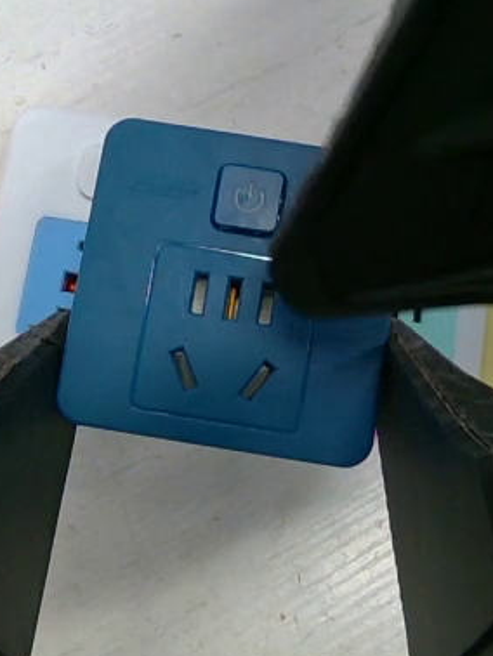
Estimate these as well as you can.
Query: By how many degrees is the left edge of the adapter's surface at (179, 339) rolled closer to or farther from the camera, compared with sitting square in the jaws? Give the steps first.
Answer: Normal (right, down, forward): [-0.03, -0.05, -1.00]
Line between the fingertips: [1.00, 0.00, -0.02]
Result: 0 degrees.
